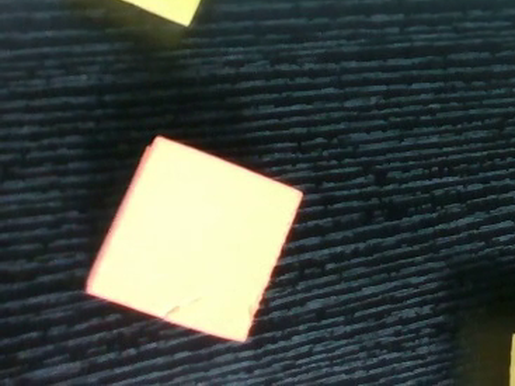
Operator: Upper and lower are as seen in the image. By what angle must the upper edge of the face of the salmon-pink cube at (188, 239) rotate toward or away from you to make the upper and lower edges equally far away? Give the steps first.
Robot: Normal (right, down, forward): (0.14, -0.06, -0.99)
Result: Turn it 1 degree toward me
